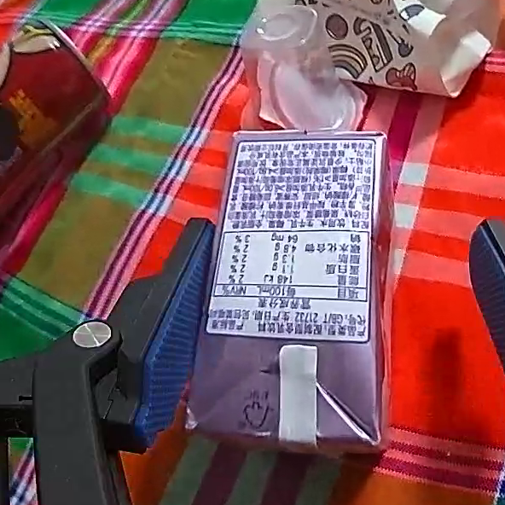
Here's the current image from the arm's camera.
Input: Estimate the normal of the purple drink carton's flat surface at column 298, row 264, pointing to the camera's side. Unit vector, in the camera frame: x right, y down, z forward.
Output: (-0.27, -0.41, -0.87)
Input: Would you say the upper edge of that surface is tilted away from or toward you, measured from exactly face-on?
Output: away
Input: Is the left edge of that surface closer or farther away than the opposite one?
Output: farther away
